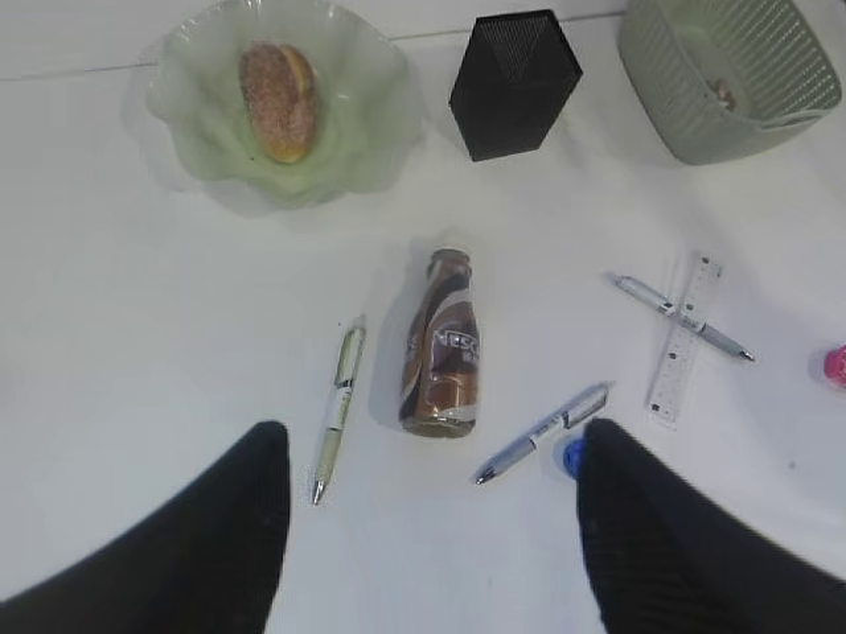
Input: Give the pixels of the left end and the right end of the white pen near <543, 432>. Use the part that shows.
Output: <474, 479> and <613, 384>
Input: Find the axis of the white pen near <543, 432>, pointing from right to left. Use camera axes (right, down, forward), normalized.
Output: [-0.82, 0.46, -0.33]
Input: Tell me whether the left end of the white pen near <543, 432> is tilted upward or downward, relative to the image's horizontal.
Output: down
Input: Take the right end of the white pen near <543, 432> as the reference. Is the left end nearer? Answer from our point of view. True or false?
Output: true
